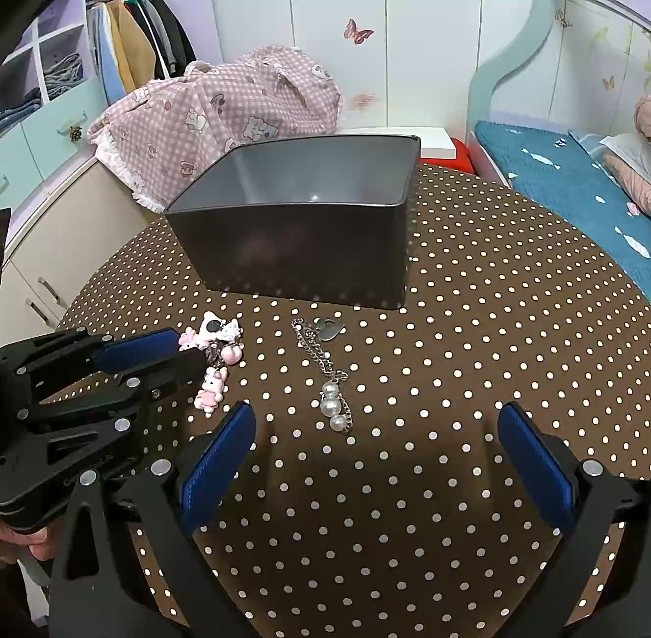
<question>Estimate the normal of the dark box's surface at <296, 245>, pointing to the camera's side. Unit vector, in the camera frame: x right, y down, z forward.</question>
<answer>(-0.27, 0.80, -0.54)</answer>
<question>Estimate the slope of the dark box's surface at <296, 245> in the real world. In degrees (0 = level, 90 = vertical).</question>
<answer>90 degrees</answer>
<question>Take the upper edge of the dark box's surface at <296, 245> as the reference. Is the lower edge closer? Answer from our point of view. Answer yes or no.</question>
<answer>no</answer>
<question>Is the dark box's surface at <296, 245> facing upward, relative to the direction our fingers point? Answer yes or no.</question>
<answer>no</answer>
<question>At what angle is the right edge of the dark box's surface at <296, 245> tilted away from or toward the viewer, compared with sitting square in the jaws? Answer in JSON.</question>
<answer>{"direction": "toward", "degrees": 10}</answer>
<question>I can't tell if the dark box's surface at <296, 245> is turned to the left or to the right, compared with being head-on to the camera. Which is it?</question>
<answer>left</answer>
